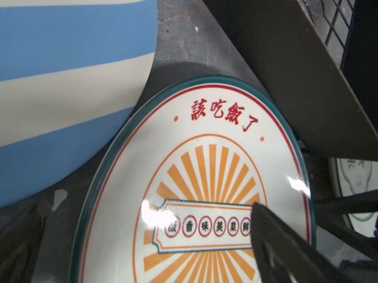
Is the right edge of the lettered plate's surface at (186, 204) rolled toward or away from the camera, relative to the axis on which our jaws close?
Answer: Away.
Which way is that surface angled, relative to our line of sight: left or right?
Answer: Right.
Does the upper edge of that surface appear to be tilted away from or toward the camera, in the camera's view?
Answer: Toward.
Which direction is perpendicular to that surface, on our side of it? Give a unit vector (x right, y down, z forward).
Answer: x=0.64, y=0.07, z=-0.76
